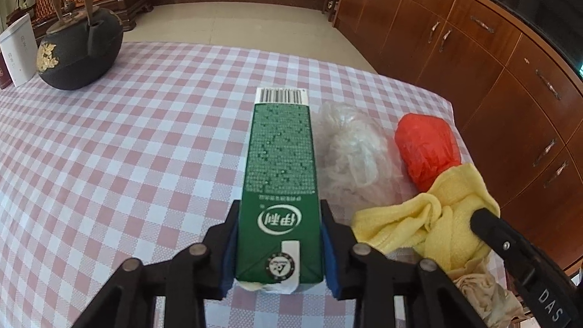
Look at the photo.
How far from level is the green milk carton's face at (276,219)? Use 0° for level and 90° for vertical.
6°.
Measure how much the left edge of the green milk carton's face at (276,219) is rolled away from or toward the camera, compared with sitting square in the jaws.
1° toward the camera.
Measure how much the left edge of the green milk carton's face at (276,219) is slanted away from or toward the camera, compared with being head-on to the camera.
2° toward the camera.
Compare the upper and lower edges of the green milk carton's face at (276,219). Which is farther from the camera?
The upper edge.
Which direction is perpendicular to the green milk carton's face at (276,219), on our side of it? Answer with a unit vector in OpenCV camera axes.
x=0.09, y=-0.55, z=-0.83
